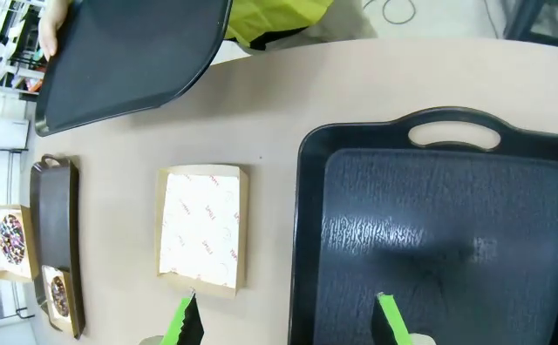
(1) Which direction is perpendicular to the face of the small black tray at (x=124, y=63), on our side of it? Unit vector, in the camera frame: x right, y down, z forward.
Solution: x=-0.41, y=-0.10, z=-0.90
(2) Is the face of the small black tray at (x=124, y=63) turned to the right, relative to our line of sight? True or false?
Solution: False
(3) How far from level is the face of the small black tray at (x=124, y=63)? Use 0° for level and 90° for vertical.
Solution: 3°
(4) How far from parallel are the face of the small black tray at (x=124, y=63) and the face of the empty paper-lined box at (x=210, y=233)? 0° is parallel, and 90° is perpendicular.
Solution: 2°
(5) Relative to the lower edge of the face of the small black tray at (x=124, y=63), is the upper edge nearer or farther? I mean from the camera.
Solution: Farther
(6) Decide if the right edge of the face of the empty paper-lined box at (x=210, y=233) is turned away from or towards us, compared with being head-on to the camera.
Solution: Towards
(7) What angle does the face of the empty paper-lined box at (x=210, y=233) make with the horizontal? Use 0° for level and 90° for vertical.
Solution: 3°
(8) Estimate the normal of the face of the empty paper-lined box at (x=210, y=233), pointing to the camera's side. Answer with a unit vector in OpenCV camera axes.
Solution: x=-0.43, y=-0.07, z=-0.90
